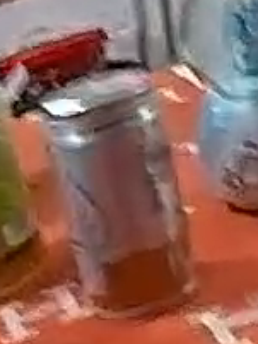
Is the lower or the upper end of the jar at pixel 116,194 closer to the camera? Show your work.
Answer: Ends: upper 89,73; lower 146,316
Axis, lower to upper (right, down, forward): [-0.24, -0.94, -0.25]
Result: Upper
